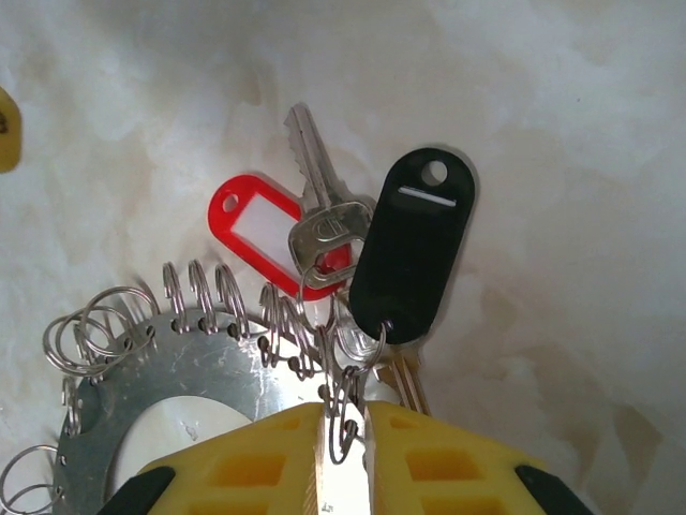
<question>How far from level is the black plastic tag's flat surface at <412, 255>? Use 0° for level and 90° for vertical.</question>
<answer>8°</answer>
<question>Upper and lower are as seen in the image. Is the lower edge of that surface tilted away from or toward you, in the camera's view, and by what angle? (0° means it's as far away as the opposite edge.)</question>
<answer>5° toward</answer>
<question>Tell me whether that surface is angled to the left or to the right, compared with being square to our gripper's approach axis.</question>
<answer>Left</answer>
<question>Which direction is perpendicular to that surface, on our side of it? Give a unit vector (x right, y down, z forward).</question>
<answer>x=-0.28, y=-0.07, z=-0.96</answer>
